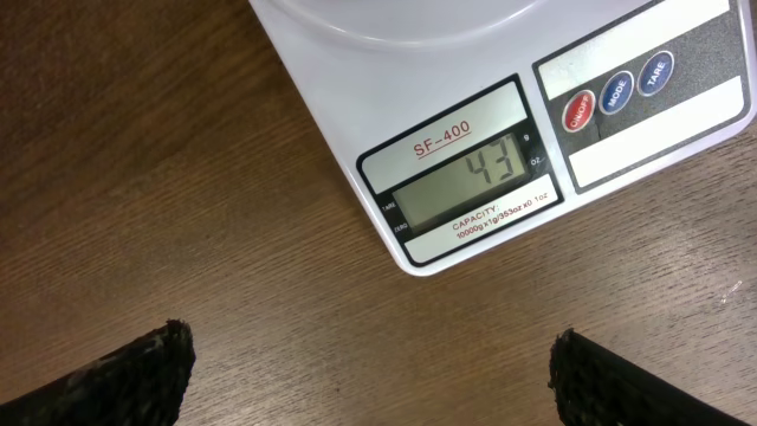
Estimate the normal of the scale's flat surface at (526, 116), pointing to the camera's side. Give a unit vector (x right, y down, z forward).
[0.00, 0.36, -0.93]

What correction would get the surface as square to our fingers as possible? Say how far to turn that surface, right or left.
0 degrees

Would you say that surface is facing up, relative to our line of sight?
No

